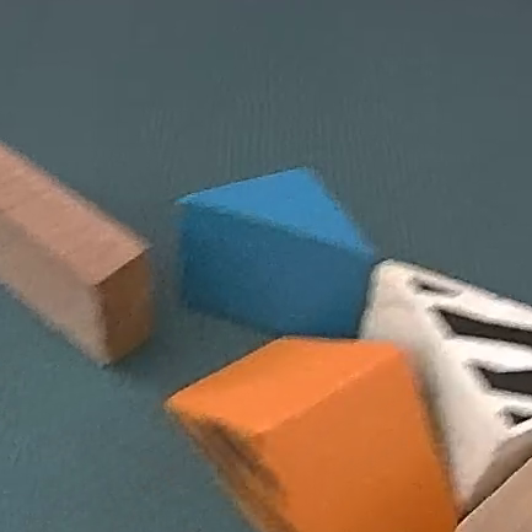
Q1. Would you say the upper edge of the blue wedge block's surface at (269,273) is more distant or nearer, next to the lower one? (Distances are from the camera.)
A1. Nearer

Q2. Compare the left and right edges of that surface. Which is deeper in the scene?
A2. Left

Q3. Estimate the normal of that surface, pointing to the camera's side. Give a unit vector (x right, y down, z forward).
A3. x=-0.37, y=0.62, z=-0.69

